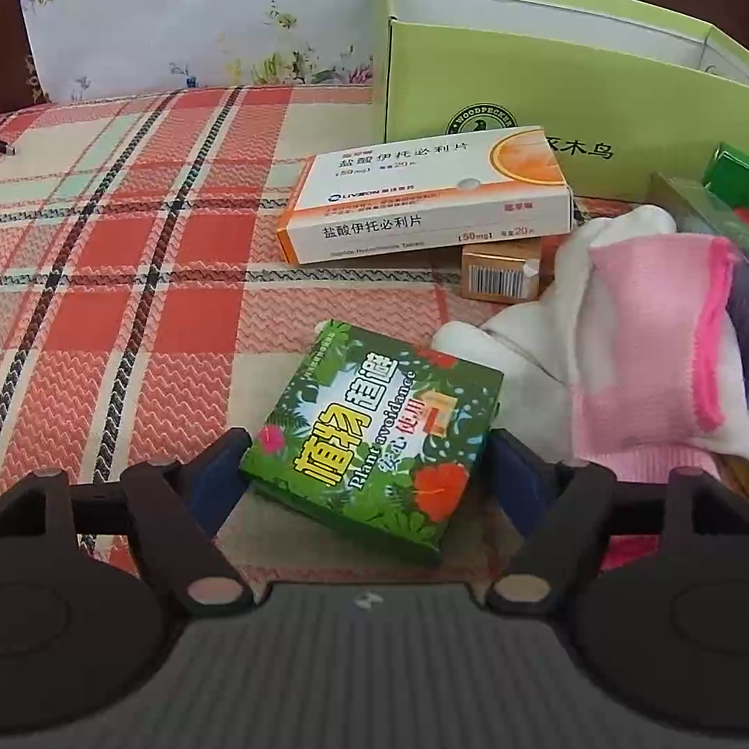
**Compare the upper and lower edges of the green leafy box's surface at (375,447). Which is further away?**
Upper

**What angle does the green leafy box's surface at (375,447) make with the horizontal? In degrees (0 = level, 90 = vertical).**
6°

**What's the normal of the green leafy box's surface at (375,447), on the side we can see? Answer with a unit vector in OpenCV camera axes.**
[0.00, -0.52, -0.85]

